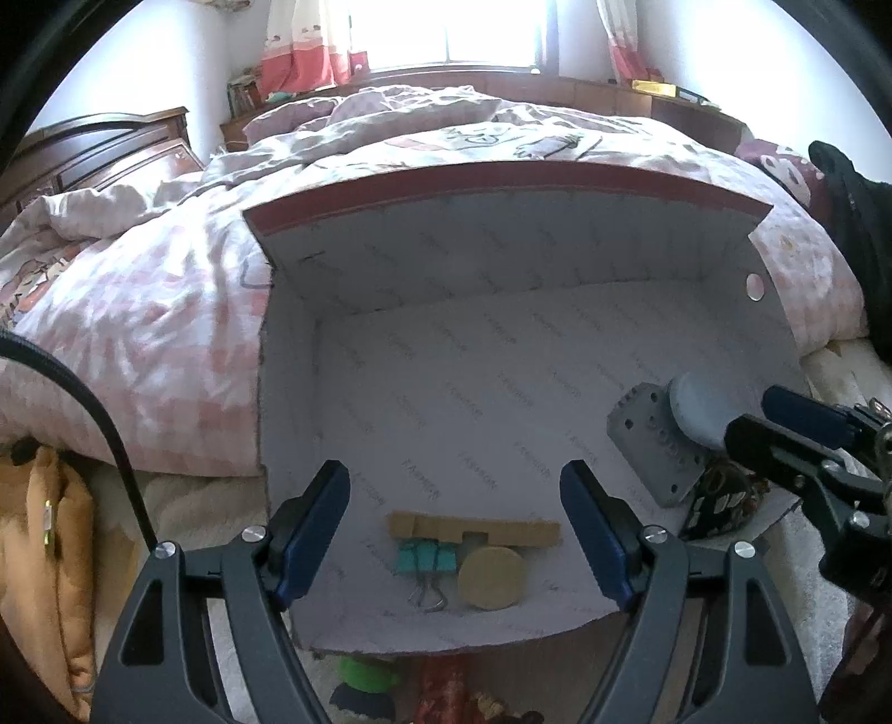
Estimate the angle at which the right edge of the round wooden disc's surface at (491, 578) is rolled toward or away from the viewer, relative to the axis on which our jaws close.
1 degree away.

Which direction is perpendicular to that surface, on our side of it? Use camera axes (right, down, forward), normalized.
[0.01, -0.36, -0.93]

